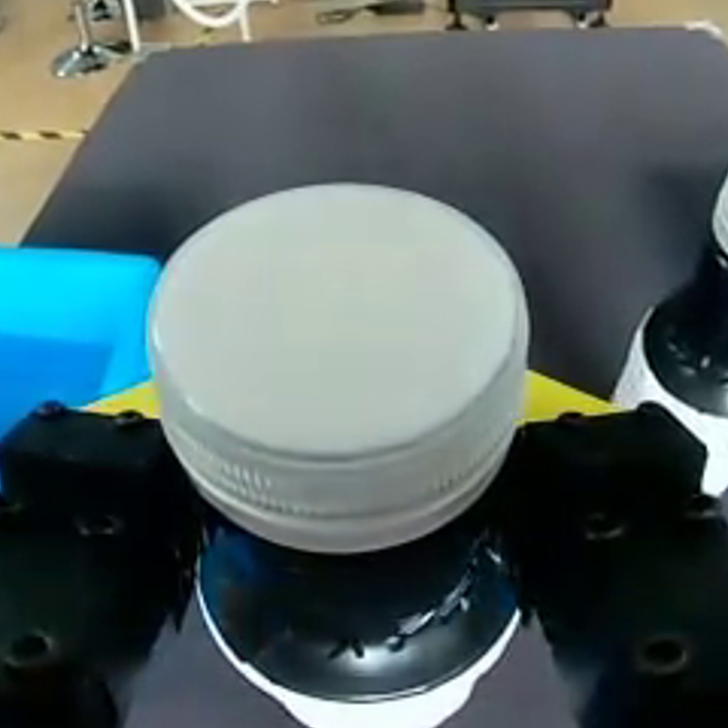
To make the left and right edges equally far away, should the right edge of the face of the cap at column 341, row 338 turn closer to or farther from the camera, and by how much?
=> Turn it 3° farther from the camera.
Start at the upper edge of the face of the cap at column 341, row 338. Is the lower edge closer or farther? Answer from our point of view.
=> Closer.
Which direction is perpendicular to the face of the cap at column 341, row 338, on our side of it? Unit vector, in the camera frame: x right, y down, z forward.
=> x=-0.02, y=-0.46, z=-0.89
